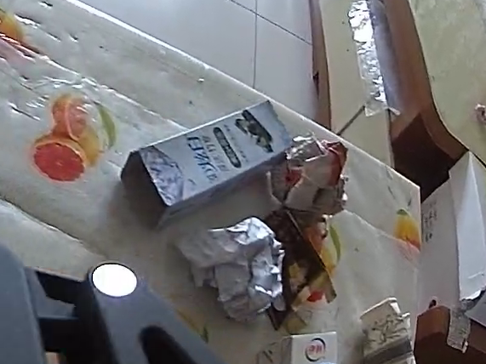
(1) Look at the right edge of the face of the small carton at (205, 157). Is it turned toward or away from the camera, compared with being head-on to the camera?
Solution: away from the camera
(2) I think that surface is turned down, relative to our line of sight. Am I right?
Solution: no
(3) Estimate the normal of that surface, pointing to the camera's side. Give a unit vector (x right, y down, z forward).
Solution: x=0.53, y=-0.50, z=-0.68
